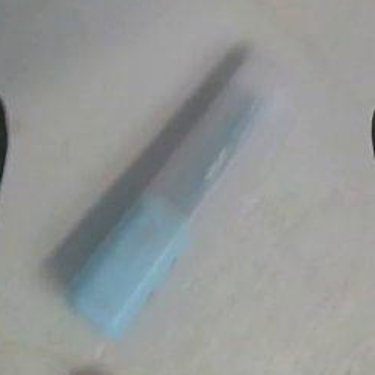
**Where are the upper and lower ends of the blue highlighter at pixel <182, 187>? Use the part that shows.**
<267, 63> and <89, 321>

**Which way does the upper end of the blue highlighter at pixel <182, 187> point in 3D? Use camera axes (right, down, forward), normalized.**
(0.54, -0.78, 0.31)

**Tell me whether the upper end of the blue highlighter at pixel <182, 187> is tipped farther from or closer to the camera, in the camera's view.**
farther from the camera

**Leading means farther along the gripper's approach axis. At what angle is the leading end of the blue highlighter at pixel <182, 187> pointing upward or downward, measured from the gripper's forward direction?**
upward by 4°

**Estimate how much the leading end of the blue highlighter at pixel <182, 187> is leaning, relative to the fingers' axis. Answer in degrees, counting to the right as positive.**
33

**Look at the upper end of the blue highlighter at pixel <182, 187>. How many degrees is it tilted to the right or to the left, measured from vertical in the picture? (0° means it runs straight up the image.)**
to the right by 35°

